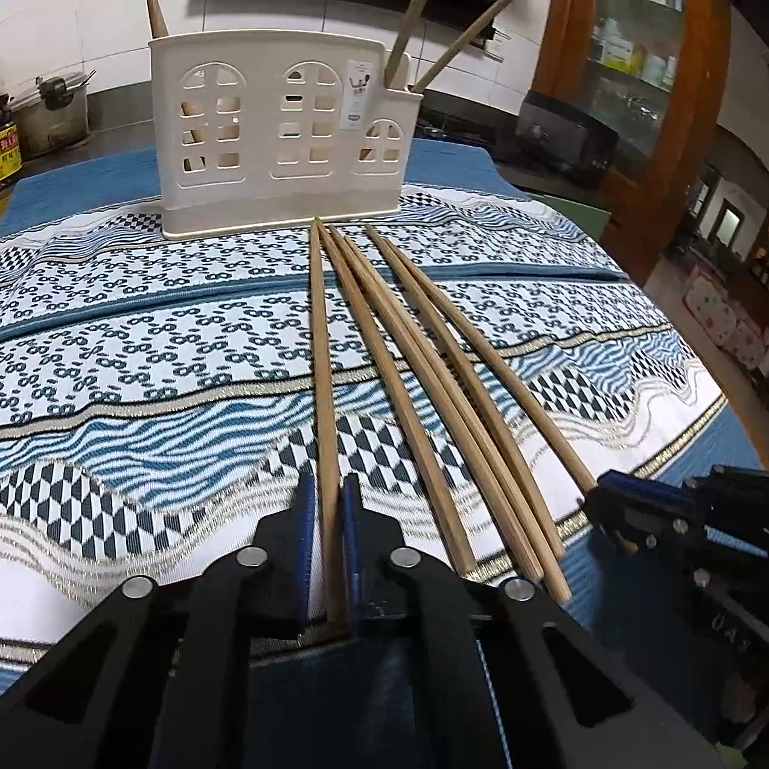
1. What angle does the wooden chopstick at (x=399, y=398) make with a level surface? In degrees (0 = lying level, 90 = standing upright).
0 degrees
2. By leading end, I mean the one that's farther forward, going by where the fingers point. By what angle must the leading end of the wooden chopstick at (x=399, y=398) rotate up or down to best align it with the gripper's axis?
turn it down by 38 degrees
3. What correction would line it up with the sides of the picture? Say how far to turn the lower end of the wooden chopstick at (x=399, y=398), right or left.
turn it left by 23 degrees
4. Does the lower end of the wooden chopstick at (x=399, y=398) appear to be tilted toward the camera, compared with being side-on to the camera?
yes
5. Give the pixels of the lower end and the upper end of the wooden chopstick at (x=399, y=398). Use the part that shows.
(x=467, y=573) and (x=320, y=226)
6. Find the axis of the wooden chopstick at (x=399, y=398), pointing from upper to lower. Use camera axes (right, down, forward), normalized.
x=0.32, y=0.78, z=-0.54
